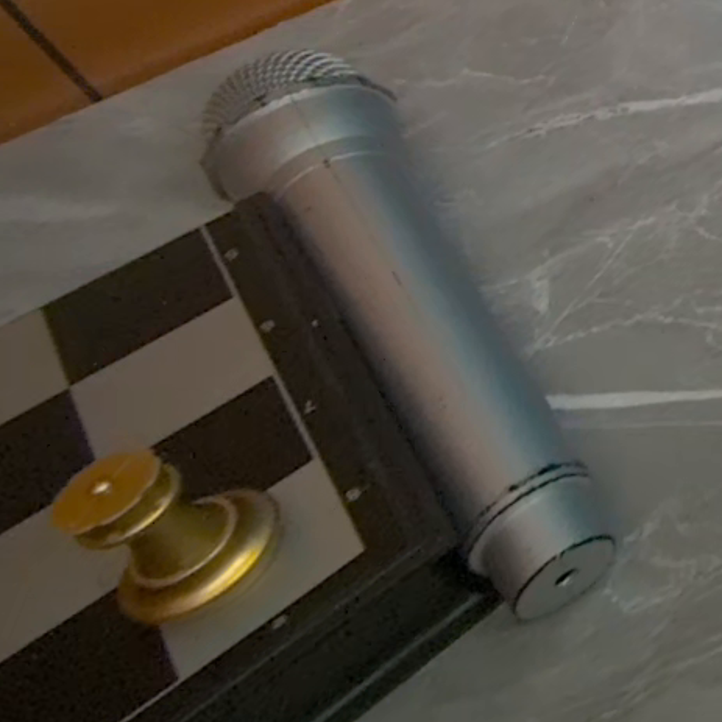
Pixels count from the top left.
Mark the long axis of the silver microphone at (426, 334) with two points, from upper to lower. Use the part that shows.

(267, 55) and (579, 601)

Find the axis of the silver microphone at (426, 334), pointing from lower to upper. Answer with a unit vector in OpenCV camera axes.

x=-0.36, y=-0.69, z=0.63

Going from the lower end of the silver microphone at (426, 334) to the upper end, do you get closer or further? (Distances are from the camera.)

Further.

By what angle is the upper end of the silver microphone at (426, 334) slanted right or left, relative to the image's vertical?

Left by 30°.

